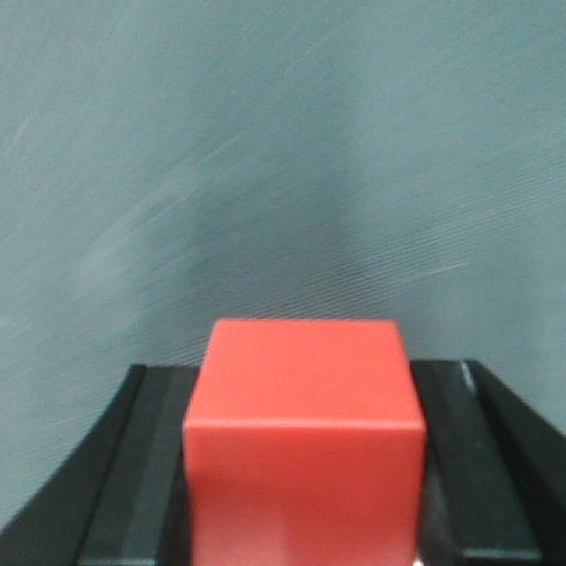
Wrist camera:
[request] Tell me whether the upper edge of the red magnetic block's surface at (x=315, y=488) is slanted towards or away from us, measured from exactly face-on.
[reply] towards
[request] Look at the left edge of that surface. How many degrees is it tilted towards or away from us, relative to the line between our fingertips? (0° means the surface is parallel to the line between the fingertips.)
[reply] 0°
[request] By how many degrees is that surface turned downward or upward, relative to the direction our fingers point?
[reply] 2° down
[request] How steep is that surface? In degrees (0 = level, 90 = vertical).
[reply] 34°
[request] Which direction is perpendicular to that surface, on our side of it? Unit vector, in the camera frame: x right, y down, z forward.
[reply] [-0.02, 0.46, -0.89]
